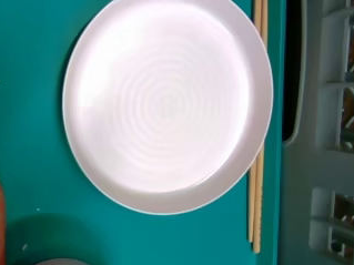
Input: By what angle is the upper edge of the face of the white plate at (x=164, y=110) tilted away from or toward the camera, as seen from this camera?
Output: Toward by 3 degrees.
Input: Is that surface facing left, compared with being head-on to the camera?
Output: No.
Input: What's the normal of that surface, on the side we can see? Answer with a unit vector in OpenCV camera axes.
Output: [0.39, 0.10, -0.91]
